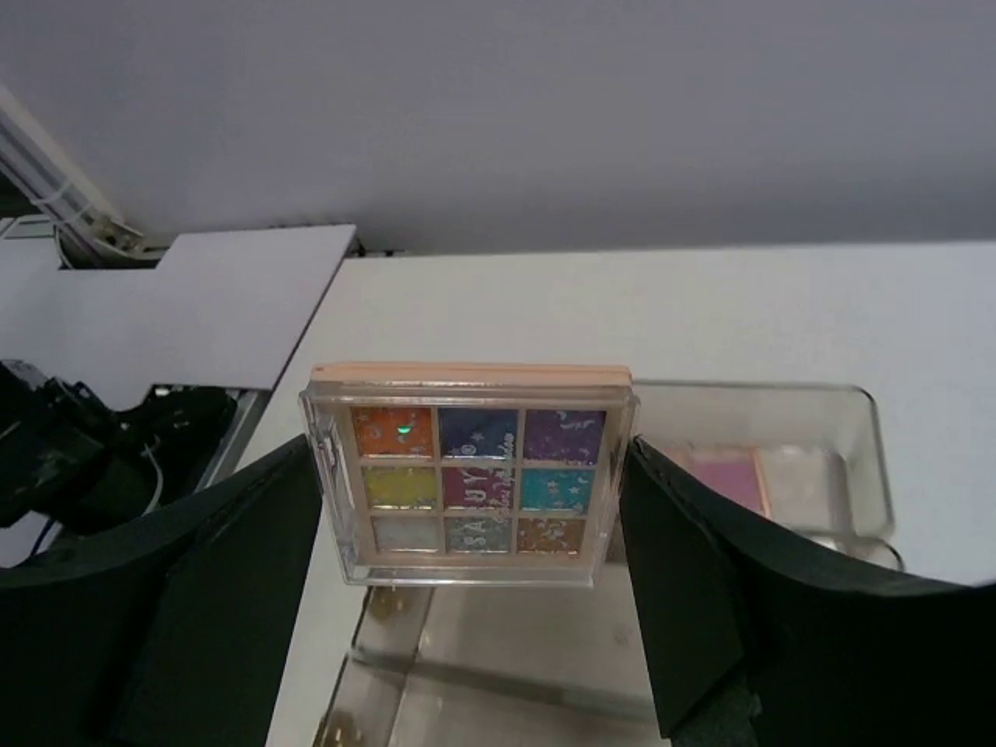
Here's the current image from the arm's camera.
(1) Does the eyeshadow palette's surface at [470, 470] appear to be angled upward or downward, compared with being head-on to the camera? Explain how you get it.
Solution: Normal (right, down, forward): (0.00, 0.58, -0.81)
Result: downward
